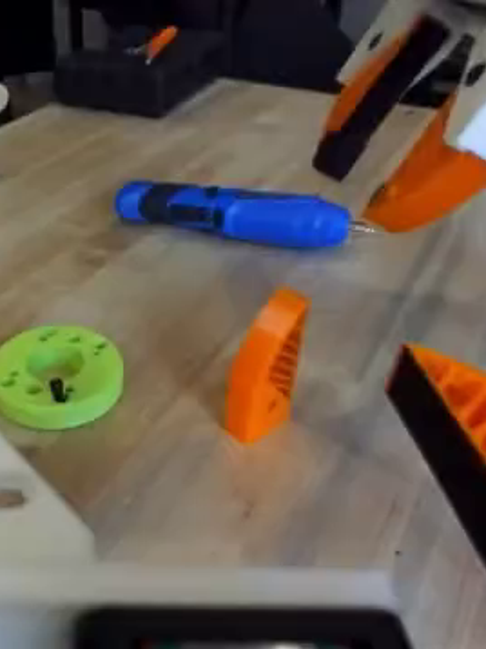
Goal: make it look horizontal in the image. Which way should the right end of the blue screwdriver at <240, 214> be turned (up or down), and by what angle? turn it 9° up
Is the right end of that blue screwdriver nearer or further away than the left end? nearer
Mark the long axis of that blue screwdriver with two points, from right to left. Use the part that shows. <373, 234> and <115, 195>
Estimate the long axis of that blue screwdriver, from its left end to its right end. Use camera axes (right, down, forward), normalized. x=0.96, y=0.22, z=-0.18
